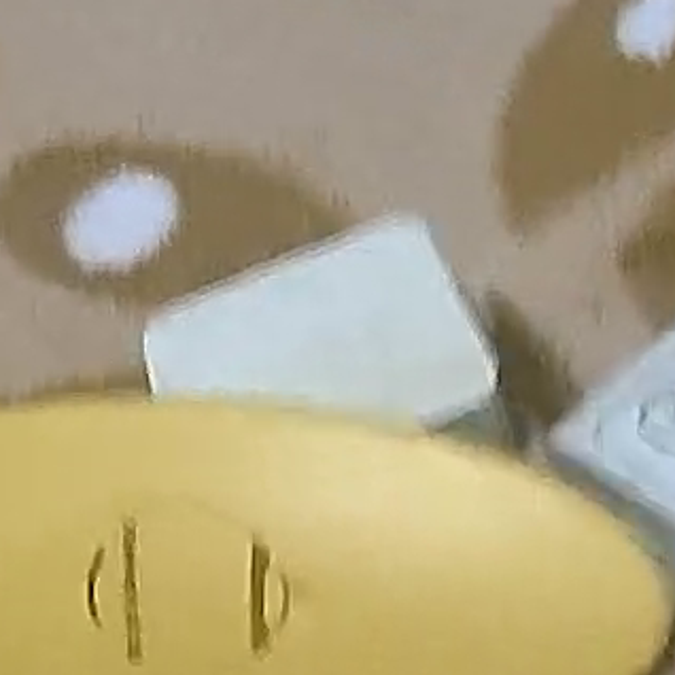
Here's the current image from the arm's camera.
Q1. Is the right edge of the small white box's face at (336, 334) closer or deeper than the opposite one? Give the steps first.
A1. Normal (right, down, forward): (-0.25, -0.68, -0.69)
Result: closer

